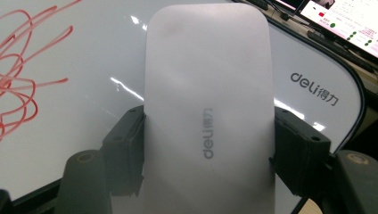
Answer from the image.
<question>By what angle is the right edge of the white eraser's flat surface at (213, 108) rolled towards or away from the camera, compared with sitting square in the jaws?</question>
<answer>Towards by 3 degrees.</answer>
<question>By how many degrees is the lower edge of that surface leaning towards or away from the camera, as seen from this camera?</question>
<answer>Towards by 6 degrees.</answer>
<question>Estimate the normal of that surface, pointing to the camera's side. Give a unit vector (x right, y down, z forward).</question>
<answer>x=-0.05, y=-0.11, z=-0.99</answer>
